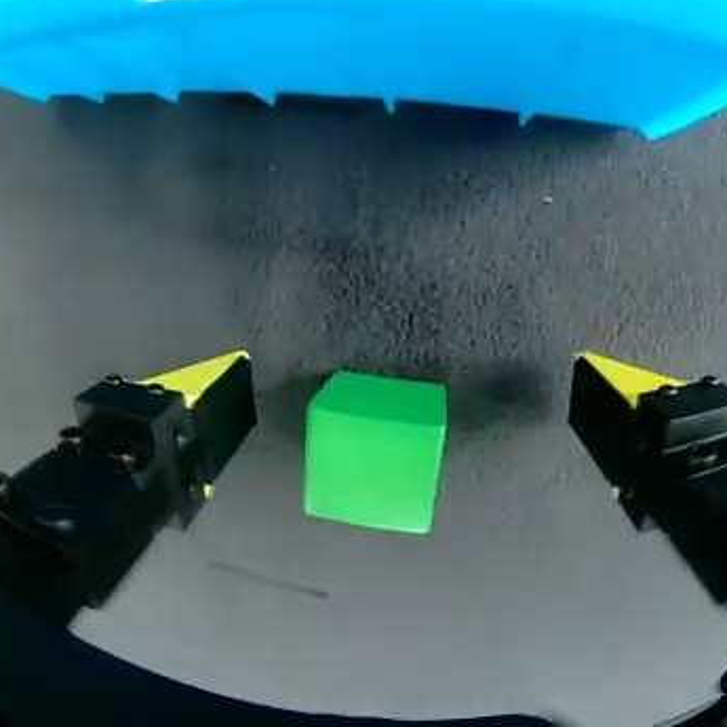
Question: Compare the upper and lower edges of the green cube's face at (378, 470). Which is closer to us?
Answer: upper

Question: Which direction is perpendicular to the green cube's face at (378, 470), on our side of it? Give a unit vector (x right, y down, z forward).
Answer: (-0.12, 0.28, -0.95)

